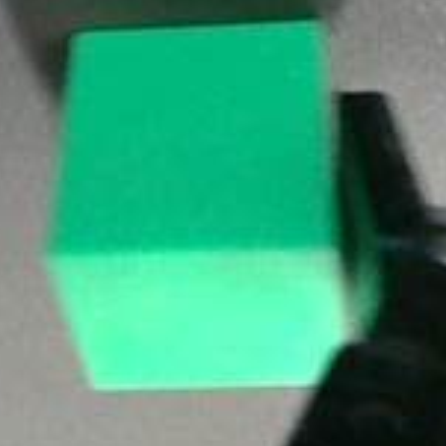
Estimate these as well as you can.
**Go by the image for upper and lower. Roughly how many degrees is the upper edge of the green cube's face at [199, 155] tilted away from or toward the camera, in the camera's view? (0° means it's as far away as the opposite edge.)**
29° away

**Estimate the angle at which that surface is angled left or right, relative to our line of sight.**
4° left

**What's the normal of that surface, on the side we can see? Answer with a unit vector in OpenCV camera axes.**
(-0.05, -0.44, -0.90)

